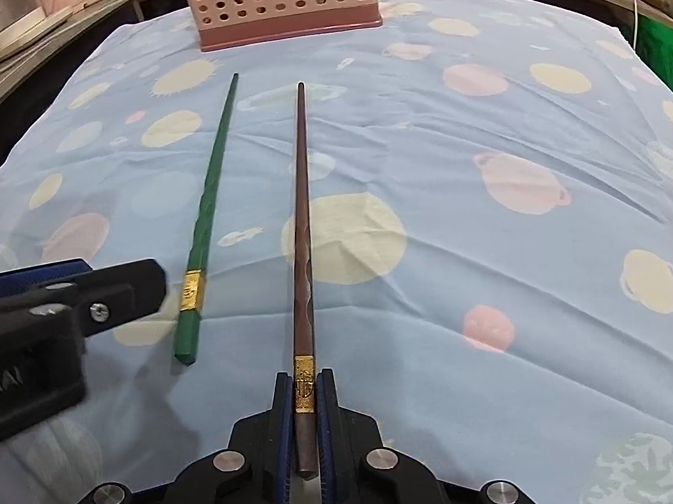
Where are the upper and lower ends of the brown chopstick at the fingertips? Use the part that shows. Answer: 300,82 and 306,480
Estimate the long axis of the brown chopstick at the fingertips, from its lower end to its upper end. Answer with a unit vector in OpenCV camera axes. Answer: [-0.07, -0.74, 0.67]
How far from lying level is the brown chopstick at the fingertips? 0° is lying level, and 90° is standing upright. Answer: 3°
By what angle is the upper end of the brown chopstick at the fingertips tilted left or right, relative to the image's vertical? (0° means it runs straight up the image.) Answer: left by 1°
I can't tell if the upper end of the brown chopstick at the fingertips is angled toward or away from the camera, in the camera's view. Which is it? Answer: away from the camera
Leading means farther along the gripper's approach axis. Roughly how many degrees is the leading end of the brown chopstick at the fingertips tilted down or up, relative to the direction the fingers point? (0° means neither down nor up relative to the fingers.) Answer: up by 39°
